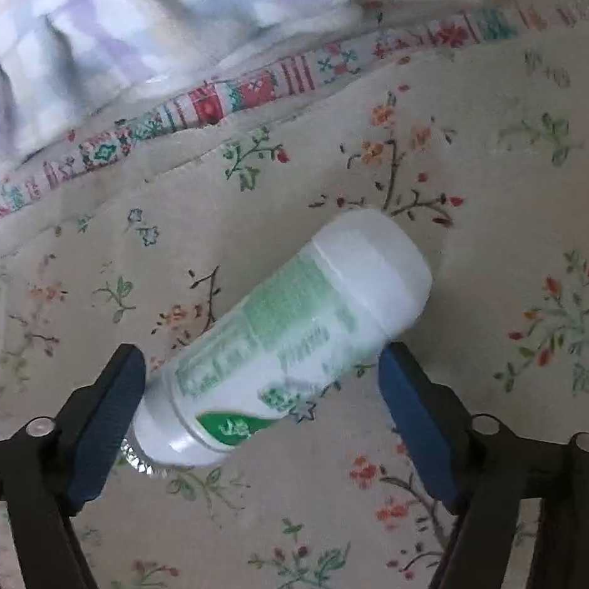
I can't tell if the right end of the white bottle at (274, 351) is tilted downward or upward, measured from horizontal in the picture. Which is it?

up

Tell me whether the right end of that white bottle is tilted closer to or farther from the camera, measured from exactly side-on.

closer

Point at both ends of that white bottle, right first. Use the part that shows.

(407, 236) and (135, 455)

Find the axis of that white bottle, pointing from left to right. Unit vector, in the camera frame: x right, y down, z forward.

[0.75, -0.65, -0.13]

